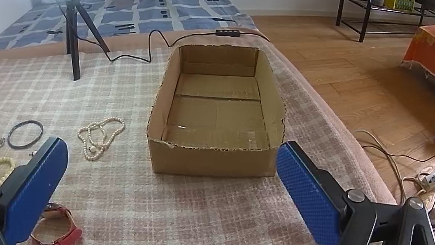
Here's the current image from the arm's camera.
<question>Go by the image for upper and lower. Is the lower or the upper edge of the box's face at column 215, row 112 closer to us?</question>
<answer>Lower</answer>
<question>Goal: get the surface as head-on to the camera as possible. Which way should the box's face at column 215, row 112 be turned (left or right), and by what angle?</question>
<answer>Turn it 5° left</answer>
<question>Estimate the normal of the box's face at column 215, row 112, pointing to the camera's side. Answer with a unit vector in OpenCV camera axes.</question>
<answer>x=0.06, y=-0.74, z=-0.67</answer>
